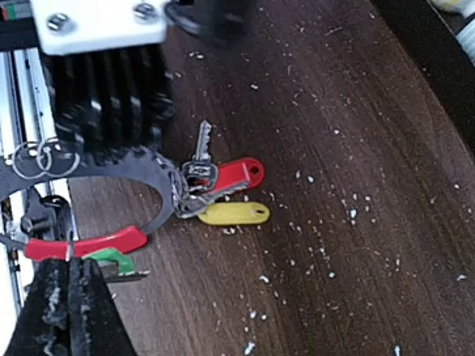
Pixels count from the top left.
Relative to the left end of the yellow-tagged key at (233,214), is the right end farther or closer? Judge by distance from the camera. Farther.
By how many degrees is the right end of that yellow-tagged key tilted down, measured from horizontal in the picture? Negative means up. -2
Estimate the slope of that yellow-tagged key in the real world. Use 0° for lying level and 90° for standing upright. 4 degrees.
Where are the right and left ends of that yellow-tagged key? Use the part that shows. (268,212) and (198,215)
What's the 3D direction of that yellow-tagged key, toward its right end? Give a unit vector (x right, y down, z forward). x=0.98, y=-0.01, z=0.19
